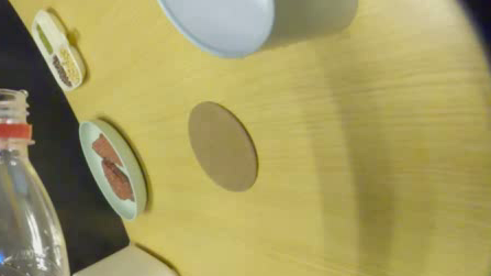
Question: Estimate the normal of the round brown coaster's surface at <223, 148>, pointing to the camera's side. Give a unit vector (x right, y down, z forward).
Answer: (-0.68, 0.32, -0.66)

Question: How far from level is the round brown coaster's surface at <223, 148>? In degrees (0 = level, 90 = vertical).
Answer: 0°

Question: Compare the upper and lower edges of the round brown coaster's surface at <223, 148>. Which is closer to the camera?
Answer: the upper edge

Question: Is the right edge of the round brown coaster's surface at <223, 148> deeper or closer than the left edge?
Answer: closer

